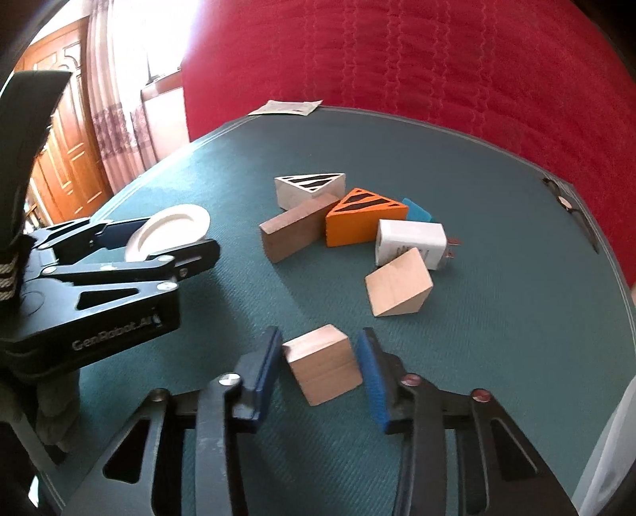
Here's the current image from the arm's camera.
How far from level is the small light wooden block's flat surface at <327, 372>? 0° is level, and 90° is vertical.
44 deg.

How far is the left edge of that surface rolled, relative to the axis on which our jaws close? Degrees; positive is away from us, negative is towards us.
-15

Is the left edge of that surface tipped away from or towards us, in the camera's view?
Towards.

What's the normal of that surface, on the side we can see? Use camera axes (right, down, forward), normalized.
[0.26, -0.03, -0.96]

